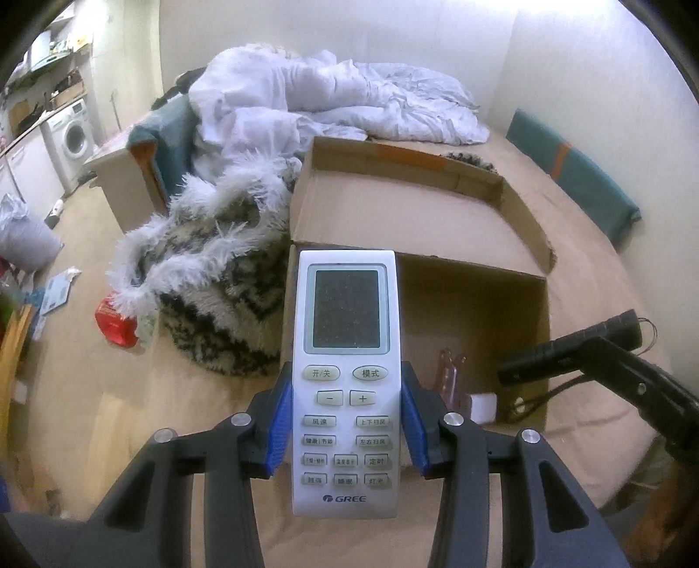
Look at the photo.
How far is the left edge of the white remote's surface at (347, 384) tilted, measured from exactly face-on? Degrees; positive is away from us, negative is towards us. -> -1
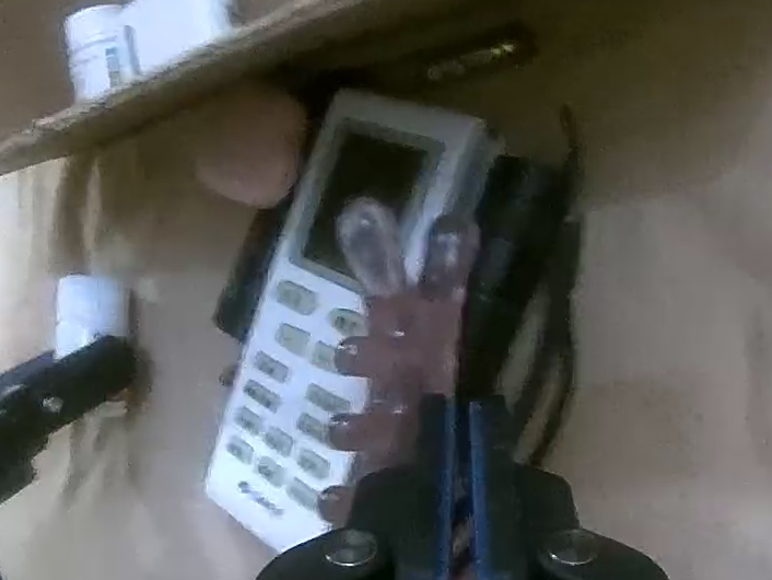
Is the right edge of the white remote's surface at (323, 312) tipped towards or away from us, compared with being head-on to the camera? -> towards
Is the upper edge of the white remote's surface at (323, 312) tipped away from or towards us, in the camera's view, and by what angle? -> away by 6°
